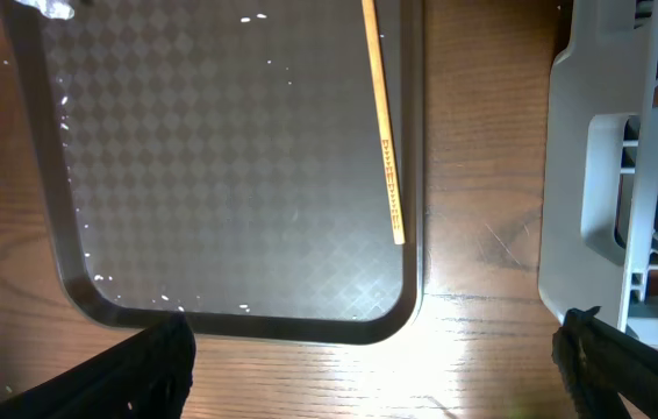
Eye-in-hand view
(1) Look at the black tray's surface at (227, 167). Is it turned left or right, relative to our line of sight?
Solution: left
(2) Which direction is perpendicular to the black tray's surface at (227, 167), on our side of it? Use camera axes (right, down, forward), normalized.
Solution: (-0.26, 0.21, -0.94)
